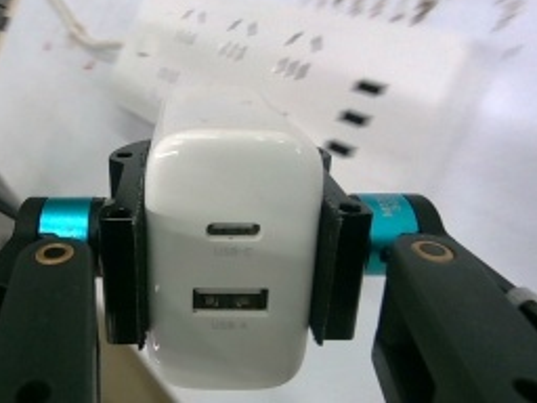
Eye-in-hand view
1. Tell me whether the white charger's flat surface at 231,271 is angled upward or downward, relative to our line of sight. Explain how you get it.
Normal (right, down, forward): [0.15, 0.36, -0.92]
Result: downward
